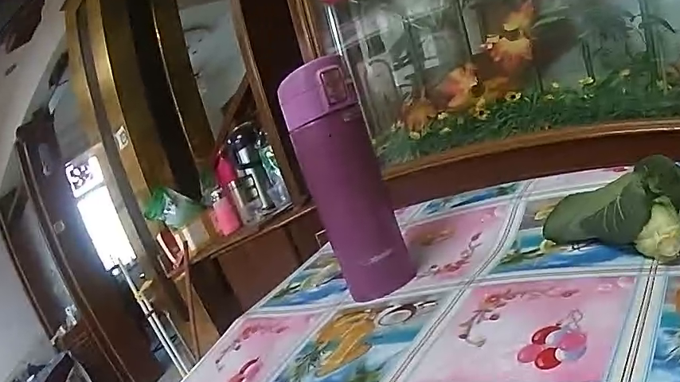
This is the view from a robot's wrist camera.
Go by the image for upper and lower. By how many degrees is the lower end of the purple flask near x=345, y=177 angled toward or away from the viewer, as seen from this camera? away by 8 degrees
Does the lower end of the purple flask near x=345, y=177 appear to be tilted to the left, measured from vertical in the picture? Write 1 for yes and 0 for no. 0
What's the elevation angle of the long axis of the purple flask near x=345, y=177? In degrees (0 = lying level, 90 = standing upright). 87 degrees
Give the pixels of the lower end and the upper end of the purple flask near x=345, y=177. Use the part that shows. x=386, y=294 and x=311, y=61
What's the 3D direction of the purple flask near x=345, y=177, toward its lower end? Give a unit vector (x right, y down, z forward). [0.36, 0.92, 0.15]
